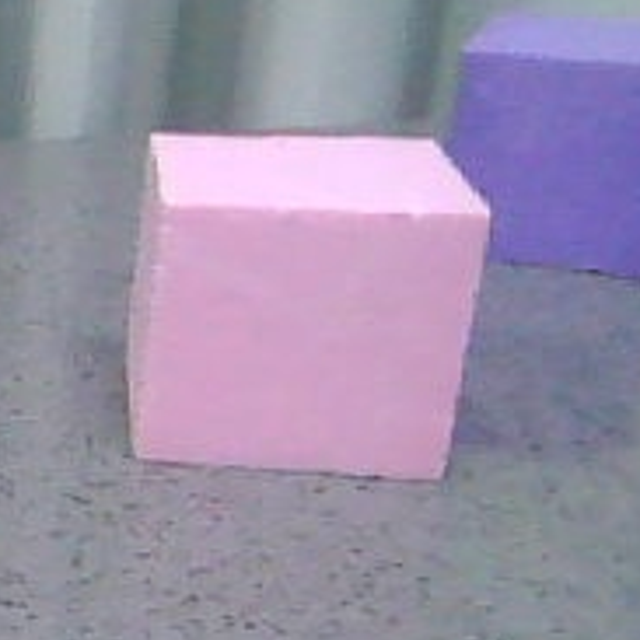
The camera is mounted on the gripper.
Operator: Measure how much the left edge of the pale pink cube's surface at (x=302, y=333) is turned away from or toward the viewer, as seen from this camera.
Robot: 6° toward
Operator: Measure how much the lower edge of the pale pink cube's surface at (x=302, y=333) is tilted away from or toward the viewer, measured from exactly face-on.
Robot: 21° away
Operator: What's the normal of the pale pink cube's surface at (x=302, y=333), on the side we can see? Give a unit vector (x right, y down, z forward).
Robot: x=0.11, y=0.34, z=-0.93
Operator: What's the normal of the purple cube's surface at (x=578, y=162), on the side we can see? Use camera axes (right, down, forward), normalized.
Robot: x=-0.22, y=0.31, z=-0.92
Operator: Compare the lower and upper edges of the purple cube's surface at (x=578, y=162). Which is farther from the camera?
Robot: lower
